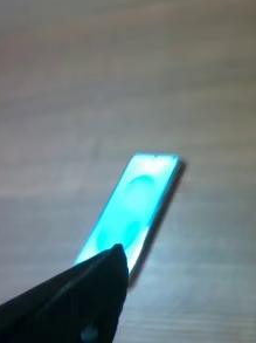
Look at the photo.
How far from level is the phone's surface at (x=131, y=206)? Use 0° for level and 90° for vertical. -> 2°
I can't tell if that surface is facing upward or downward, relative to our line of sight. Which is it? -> Up
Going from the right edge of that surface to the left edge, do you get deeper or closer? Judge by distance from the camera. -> Deeper
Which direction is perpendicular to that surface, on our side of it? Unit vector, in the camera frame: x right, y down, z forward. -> x=-0.58, y=-0.51, z=-0.63
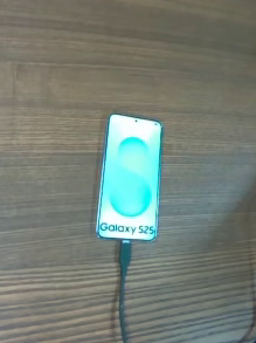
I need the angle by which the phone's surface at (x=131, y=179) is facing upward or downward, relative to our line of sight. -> 8° up
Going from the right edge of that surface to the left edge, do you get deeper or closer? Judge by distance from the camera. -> Closer
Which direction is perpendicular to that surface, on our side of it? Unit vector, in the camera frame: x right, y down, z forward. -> x=0.28, y=-0.15, z=-0.95
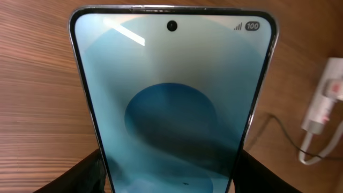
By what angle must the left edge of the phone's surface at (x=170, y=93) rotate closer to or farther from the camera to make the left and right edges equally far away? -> Turn it 1° closer to the camera
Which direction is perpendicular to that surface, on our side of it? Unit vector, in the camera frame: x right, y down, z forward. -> x=-0.01, y=0.42, z=-0.91
